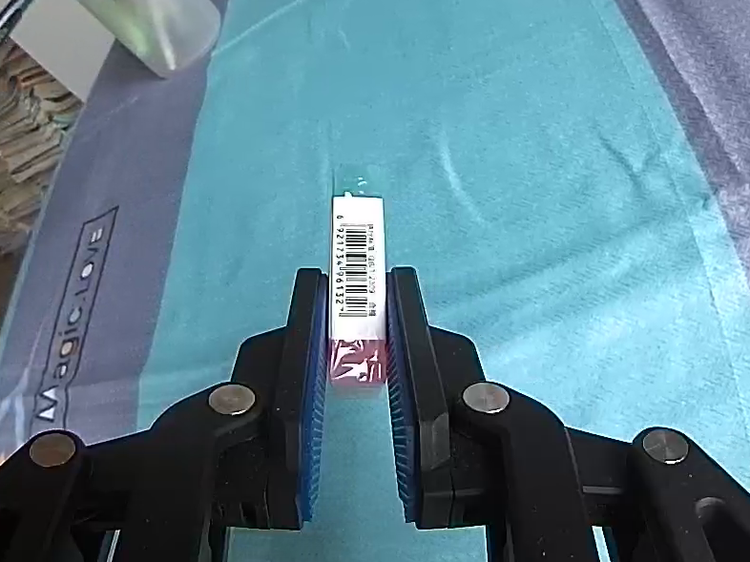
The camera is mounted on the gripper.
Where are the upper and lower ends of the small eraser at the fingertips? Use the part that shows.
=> (358, 192) and (359, 385)
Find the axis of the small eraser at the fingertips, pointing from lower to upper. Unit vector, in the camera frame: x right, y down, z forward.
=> (-0.01, -0.95, 0.31)
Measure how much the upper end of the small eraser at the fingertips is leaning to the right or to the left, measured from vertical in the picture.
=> 0°.
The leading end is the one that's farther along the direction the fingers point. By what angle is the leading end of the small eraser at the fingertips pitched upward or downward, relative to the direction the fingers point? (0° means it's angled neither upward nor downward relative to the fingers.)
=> 42° upward.
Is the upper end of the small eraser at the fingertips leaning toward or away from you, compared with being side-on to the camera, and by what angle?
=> 18° away from me.
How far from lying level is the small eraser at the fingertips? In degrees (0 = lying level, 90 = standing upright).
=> 9°.
